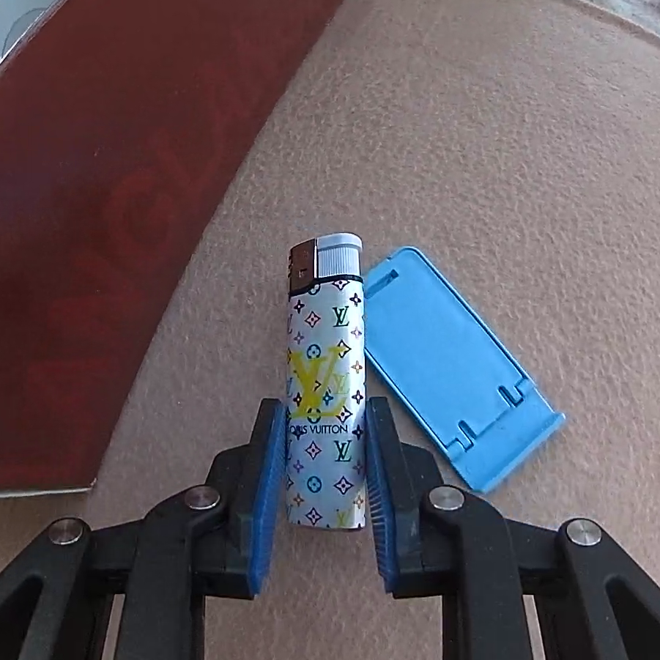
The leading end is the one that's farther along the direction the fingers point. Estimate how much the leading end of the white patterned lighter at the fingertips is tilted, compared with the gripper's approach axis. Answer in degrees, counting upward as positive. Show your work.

Ends: upper column 325, row 233; lower column 324, row 530
Axis, lower to upper (right, down, forward): [0.00, -0.97, 0.23]
Fingers: [-0.02, -0.33, 0.94]
Result: 57

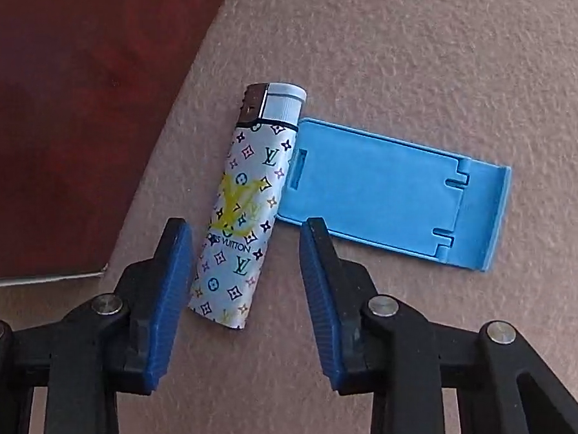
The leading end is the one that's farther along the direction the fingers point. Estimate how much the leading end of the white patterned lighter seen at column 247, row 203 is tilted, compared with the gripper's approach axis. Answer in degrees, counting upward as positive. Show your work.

Ends: upper column 277, row 80; lower column 216, row 324
Axis, lower to upper (right, down, forward): [0.23, -0.97, -0.01]
Fingers: [-0.11, -0.47, 0.88]
Result: 64

